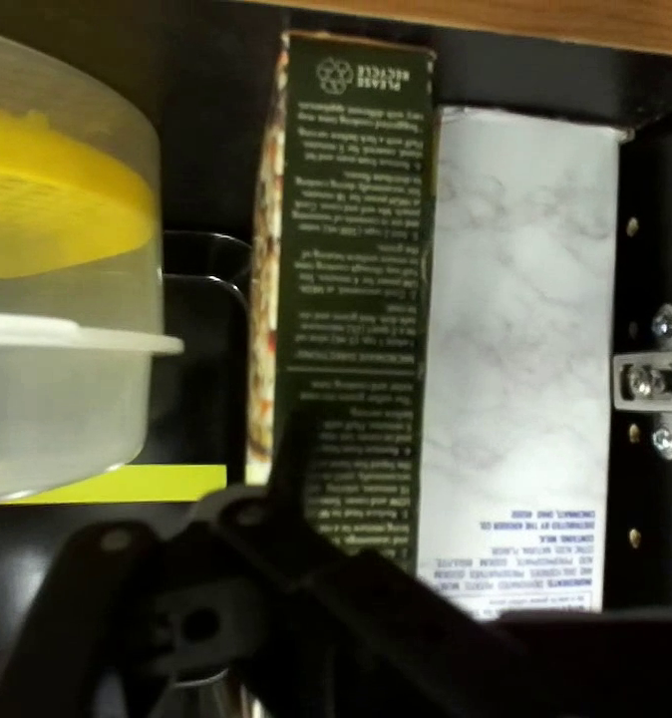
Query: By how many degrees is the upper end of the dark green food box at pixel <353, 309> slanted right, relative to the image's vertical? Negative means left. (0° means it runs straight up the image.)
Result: -1
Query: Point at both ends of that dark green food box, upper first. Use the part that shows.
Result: <349, 33> and <357, 572>
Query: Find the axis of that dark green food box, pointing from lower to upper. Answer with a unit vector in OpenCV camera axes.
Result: (-0.01, -1.00, 0.01)
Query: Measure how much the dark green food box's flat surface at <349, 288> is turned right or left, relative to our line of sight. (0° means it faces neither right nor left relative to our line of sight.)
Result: Right by 10 degrees
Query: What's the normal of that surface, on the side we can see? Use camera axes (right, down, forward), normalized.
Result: (0.15, -0.01, -0.99)
